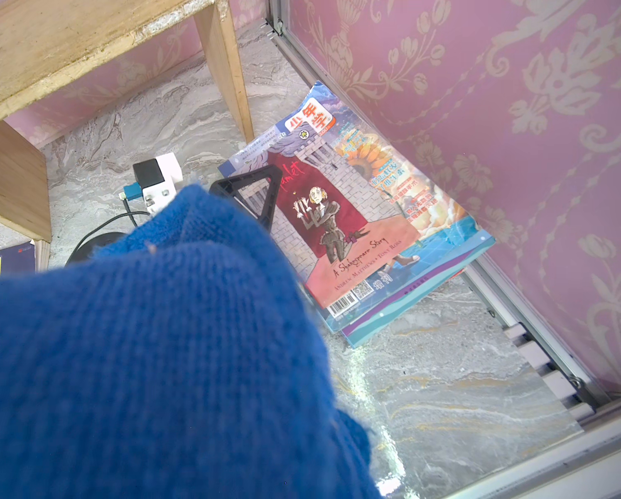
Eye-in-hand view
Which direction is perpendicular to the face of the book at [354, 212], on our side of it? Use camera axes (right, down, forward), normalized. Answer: (0.02, -0.35, -0.94)
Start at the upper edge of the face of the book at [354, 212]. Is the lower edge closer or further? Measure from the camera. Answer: Closer
